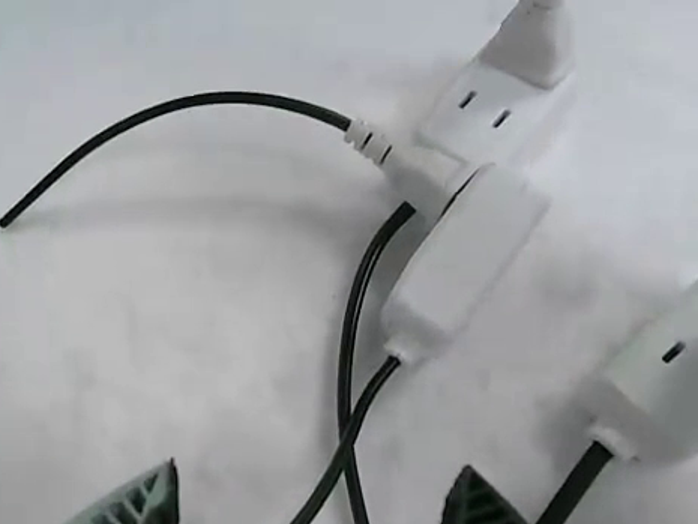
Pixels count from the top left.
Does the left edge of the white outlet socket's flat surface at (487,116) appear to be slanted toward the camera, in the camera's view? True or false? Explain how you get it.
Normal (right, down, forward): (0.11, -0.44, -0.89)
Result: true
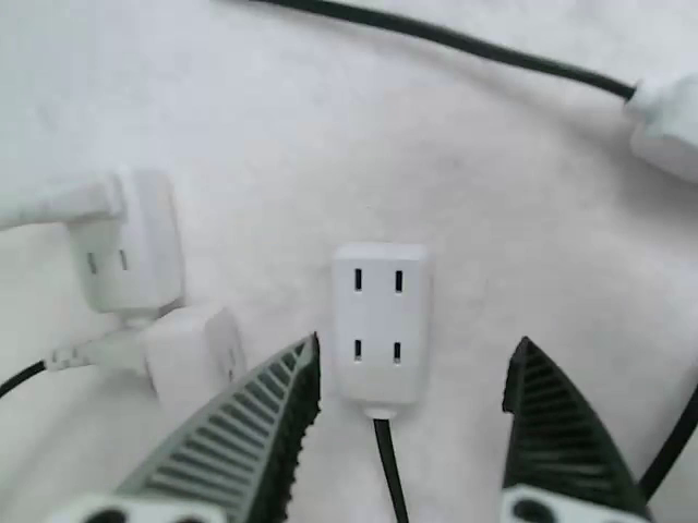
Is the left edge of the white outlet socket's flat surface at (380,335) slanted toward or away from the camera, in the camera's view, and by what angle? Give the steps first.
Normal (right, down, forward): (-0.11, 0.26, -0.96)
Result: 3 deg away from the camera
